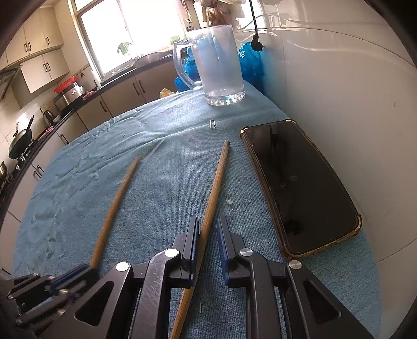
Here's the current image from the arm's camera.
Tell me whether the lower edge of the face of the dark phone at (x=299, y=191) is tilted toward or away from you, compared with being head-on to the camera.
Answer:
Toward.
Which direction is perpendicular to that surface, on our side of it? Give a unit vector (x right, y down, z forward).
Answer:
(-0.27, -0.65, -0.71)
